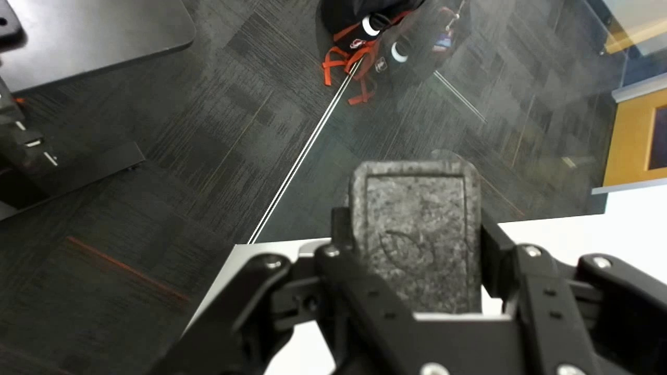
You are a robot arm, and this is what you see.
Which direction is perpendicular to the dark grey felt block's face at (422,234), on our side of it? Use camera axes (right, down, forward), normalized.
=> (-0.06, -0.11, -0.99)
